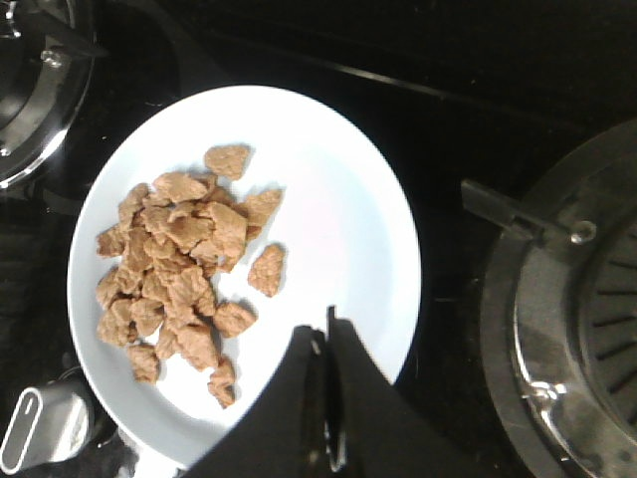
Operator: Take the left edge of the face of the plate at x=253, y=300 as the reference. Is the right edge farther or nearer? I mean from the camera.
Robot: nearer
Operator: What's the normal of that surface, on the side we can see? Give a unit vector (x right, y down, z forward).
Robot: (-0.22, -0.05, -0.97)
